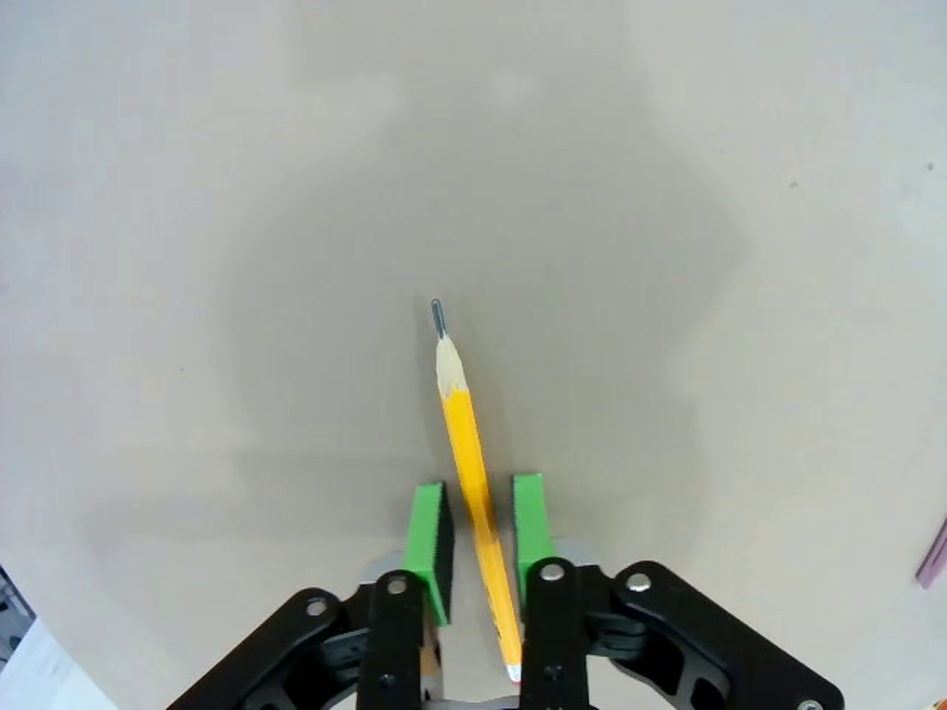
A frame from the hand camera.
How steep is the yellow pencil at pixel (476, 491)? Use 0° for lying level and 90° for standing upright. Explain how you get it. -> Ends: upper (434, 299); lower (519, 682)
Axis, lower to upper (right, down, forward): (-0.18, -0.91, -0.37)
Up: (-0.02, 0.39, -0.92)
Result: 1°
